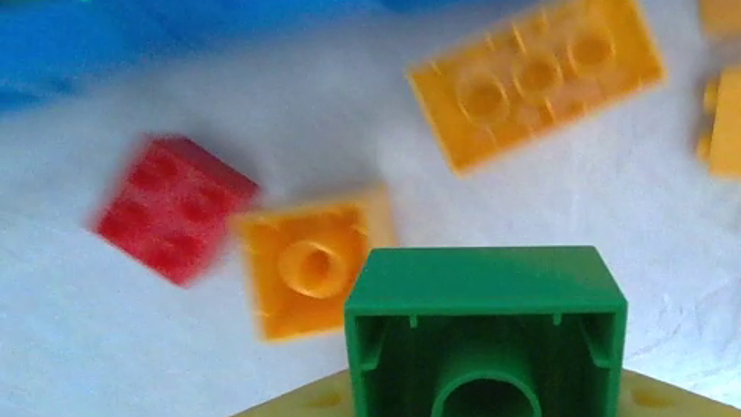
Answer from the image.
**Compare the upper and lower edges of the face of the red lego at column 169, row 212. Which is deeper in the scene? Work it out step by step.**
Normal (right, down, forward): [-0.10, 0.18, -0.98]
Result: lower

